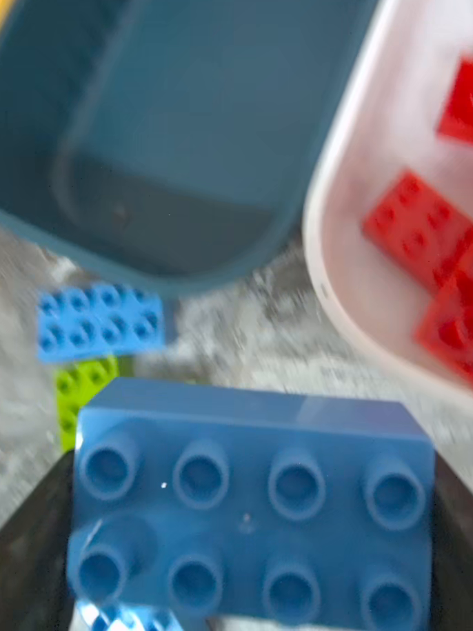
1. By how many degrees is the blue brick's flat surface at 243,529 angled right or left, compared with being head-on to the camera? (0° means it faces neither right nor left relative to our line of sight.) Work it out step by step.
Normal (right, down, forward): [-0.11, 0.07, -0.99]
Result: 6° left
